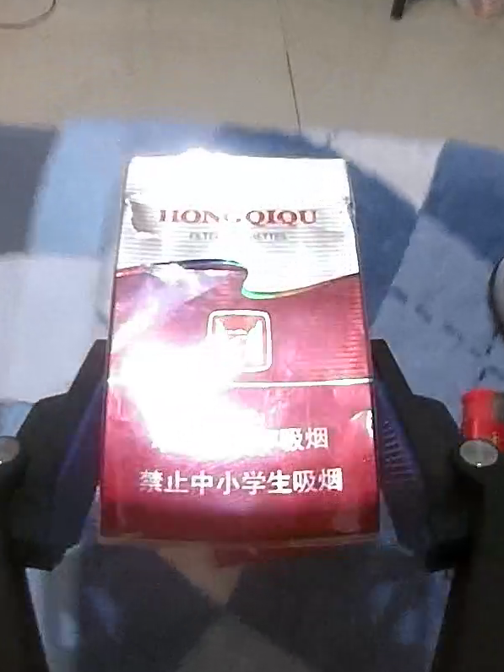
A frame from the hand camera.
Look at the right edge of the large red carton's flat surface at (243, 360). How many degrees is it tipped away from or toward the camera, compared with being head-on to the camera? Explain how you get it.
Normal (right, down, forward): (0.03, -0.29, -0.96)
Result: 1° away
